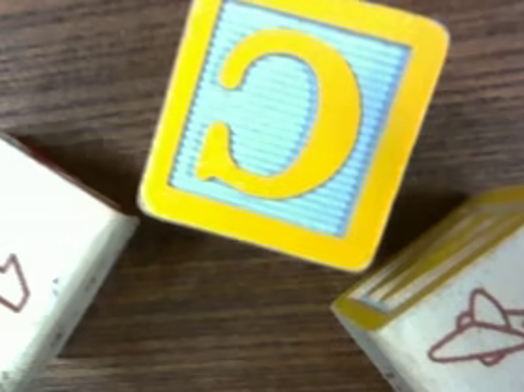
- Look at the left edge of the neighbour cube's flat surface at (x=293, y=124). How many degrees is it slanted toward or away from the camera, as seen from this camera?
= 7 degrees toward
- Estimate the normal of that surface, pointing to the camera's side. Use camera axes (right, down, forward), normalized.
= [0.07, -0.05, -1.00]
